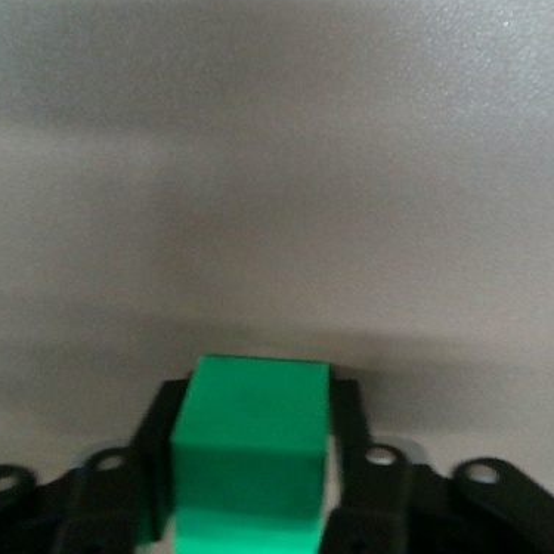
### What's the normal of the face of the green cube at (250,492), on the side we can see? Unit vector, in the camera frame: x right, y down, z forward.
(-0.08, 0.35, -0.93)

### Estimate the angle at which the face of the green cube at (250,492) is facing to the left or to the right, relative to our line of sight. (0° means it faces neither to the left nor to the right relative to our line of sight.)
To the left by 8 degrees

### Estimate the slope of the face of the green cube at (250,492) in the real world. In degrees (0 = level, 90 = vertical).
4 degrees

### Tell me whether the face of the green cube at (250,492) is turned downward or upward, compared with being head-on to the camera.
Downward

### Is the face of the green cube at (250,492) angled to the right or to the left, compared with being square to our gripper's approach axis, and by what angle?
To the left by 3 degrees

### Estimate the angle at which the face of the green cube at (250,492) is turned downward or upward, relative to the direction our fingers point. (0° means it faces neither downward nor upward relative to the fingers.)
Downward by 6 degrees

